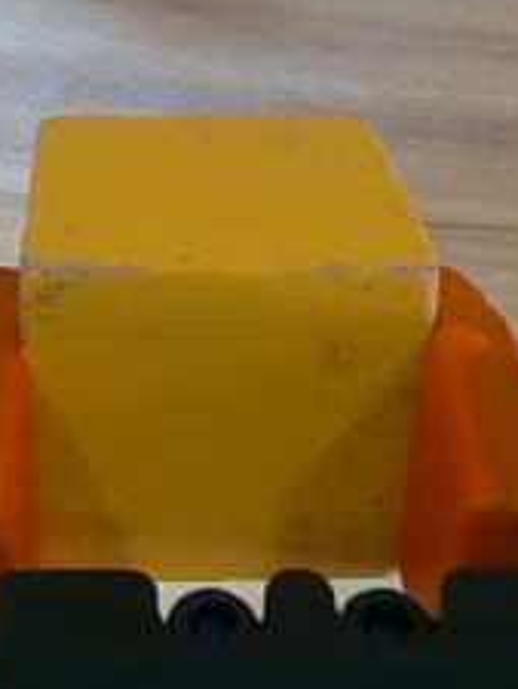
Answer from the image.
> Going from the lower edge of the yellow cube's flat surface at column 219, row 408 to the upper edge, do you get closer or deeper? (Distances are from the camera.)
closer
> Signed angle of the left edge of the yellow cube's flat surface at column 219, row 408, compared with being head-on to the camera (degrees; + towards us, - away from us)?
4
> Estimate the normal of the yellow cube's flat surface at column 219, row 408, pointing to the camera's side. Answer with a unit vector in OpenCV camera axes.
(0.08, 0.52, -0.85)
